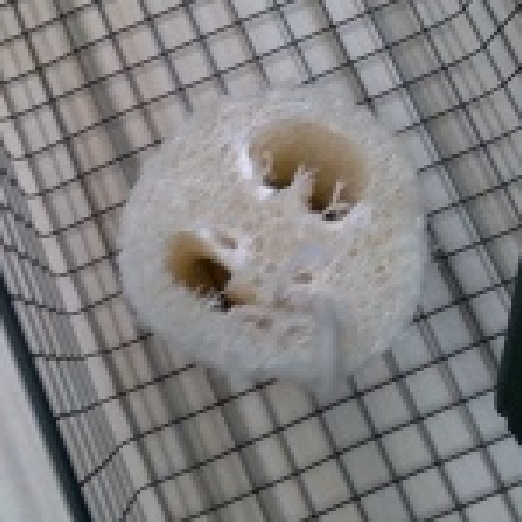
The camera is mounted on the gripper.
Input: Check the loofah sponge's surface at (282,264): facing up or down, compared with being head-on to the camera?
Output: Up
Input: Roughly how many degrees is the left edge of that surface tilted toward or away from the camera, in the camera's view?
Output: Away from the camera by 2 degrees
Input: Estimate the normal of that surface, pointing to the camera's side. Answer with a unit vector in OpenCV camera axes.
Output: x=-0.07, y=-0.27, z=-0.96
